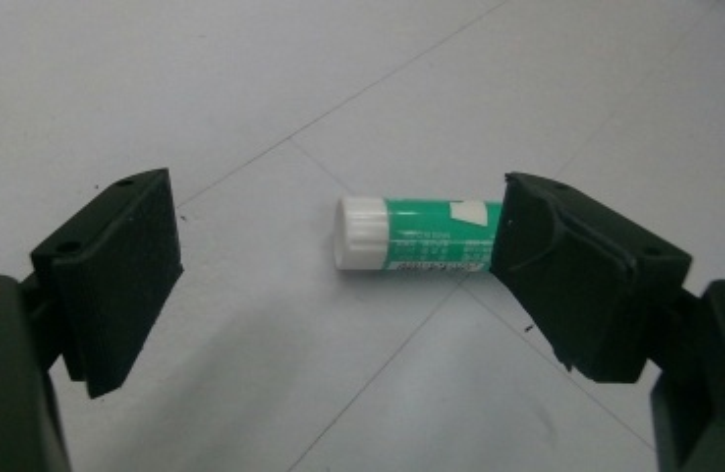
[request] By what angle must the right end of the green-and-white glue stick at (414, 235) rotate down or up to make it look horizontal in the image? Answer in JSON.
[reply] {"turn": "up", "degrees": 1}
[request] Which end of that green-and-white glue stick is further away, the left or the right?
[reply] the right end
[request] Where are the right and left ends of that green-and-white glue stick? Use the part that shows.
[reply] (500, 236) and (334, 234)
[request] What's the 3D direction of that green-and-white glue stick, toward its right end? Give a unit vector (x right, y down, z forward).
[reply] x=0.98, y=0.01, z=0.18
